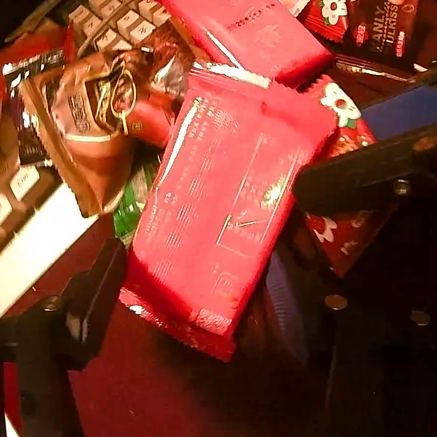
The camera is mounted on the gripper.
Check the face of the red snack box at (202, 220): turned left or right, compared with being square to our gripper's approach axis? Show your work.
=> Normal (right, down, forward): x=-0.12, y=0.06, z=-0.99
Fingers: x=-0.09, y=-0.43, z=0.90
Result: left
